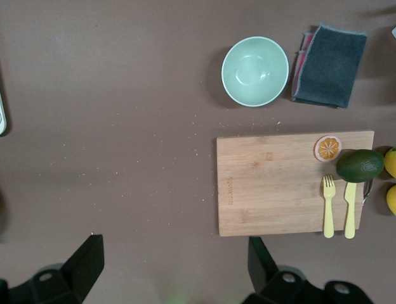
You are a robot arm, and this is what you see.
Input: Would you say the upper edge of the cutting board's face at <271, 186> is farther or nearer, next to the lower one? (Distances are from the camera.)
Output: nearer
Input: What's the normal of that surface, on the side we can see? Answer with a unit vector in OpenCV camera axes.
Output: [0.01, 0.28, -0.96]
